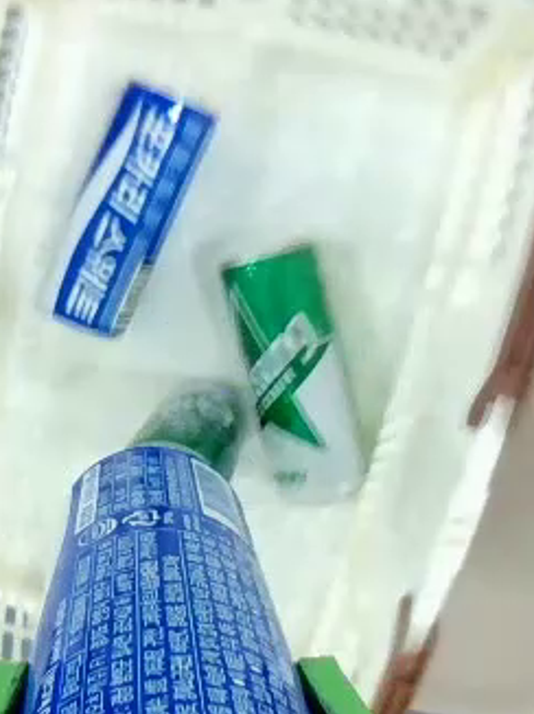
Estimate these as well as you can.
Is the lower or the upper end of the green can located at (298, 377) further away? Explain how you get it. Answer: Ends: upper (266, 255); lower (328, 500)
Axis, lower to upper (right, down, forward): x=-0.25, y=-0.96, z=-0.13
Result: the lower end
